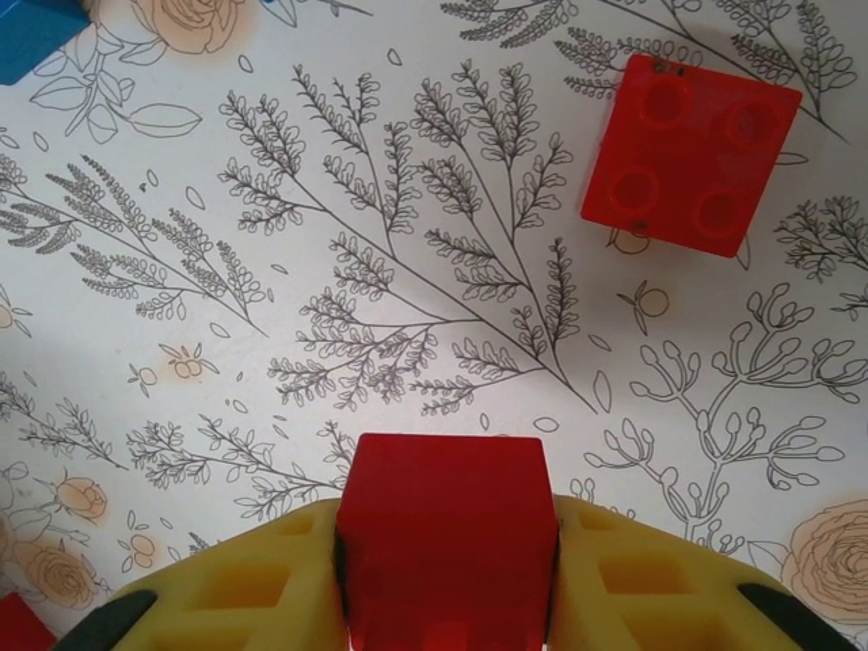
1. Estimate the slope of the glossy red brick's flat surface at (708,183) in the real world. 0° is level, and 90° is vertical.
2°
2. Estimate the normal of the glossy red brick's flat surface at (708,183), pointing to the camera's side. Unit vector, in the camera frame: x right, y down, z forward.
x=-0.15, y=0.29, z=-0.95
